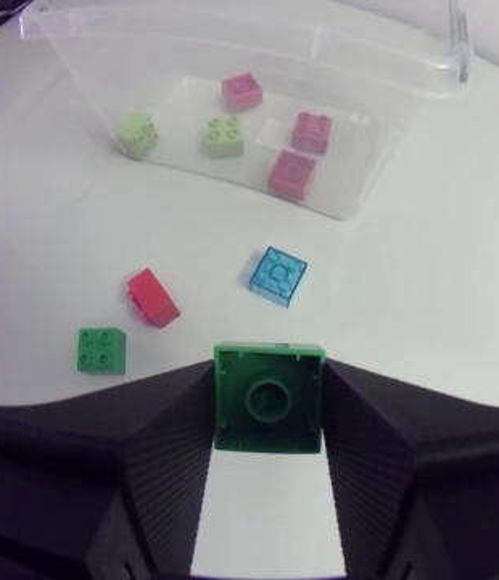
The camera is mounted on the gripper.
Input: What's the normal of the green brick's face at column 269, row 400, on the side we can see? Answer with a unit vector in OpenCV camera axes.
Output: [-0.06, 0.05, -1.00]
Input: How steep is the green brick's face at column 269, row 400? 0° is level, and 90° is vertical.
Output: 23°.
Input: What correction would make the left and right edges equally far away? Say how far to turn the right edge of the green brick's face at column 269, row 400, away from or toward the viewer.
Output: 0°.
